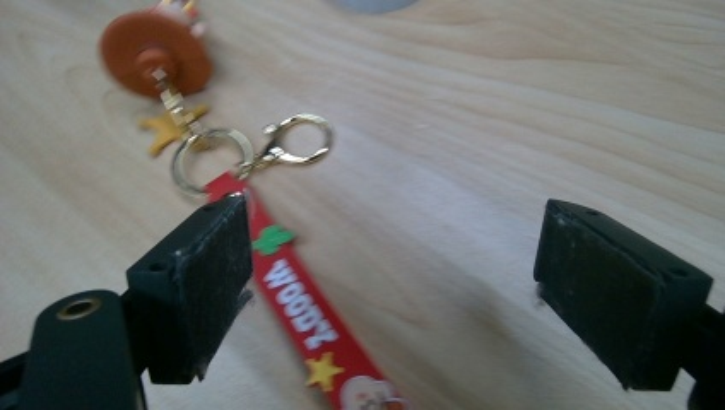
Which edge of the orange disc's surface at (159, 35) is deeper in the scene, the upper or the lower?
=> Lower.
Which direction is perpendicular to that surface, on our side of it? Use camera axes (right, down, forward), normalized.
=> x=0.19, y=0.81, z=-0.55
